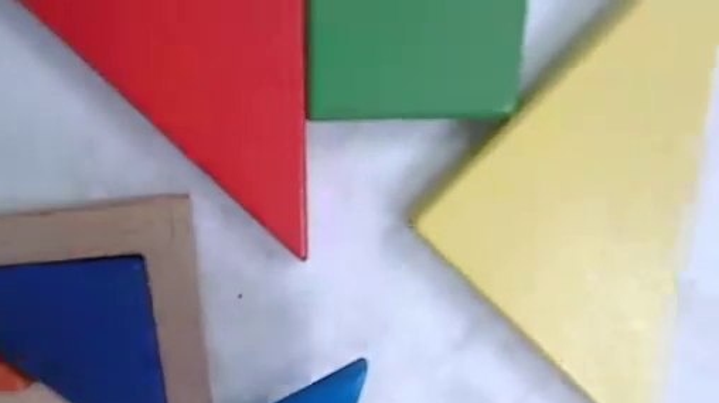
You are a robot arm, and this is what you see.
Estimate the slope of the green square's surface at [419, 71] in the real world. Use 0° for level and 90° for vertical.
1 degree
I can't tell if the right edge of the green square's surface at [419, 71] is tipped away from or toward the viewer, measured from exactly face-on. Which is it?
Away
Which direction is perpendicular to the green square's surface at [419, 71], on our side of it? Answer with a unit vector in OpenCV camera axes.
[0.10, 0.17, -0.98]
